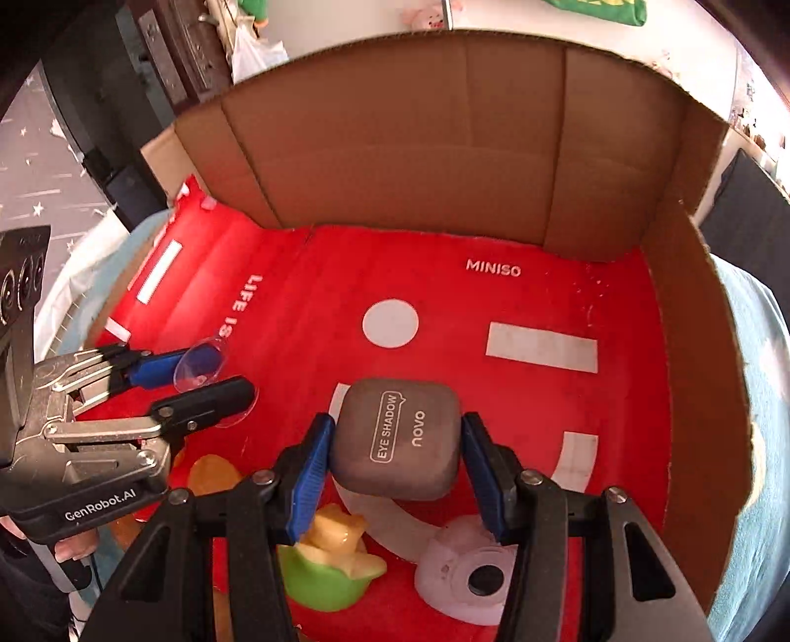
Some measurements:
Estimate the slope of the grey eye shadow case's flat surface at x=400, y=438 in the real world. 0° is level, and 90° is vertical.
9 degrees.
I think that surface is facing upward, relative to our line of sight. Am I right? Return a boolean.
True
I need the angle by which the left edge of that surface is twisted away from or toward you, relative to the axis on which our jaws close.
Away by 1 degree.
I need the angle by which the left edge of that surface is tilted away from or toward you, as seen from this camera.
0 degrees.
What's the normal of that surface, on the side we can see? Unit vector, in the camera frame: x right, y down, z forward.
[-0.02, -0.61, -0.79]
